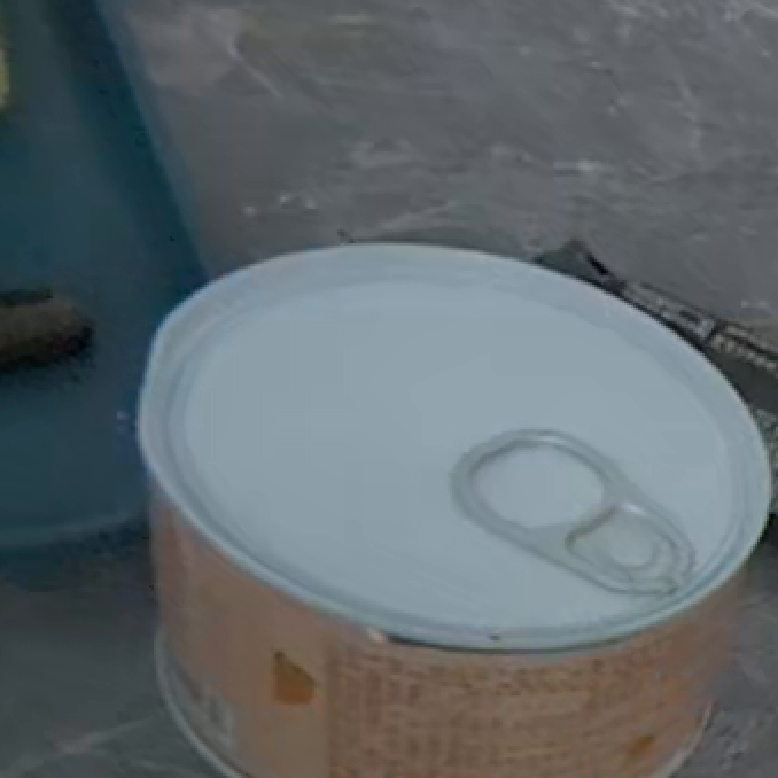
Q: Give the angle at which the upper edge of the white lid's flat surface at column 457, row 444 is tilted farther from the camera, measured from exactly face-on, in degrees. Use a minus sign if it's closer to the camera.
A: 36
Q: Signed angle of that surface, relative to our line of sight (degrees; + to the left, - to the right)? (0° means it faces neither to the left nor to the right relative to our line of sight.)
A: -7
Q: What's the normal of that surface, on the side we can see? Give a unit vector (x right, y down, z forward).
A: x=0.09, y=-0.60, z=-0.80
